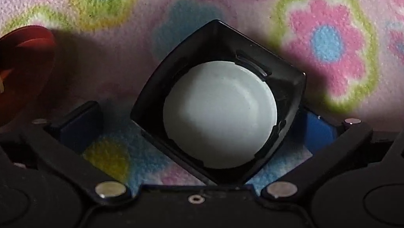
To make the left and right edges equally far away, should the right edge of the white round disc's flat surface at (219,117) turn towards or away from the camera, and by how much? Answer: Turn it away from the camera by 2°
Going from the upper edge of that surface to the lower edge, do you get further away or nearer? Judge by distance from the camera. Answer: Nearer
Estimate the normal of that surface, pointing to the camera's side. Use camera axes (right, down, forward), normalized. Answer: x=-0.09, y=-0.28, z=-0.96
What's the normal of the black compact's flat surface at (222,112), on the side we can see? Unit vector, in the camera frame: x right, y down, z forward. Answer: x=-0.09, y=-0.29, z=-0.95
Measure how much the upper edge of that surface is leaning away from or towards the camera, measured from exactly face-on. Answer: Away by 17°
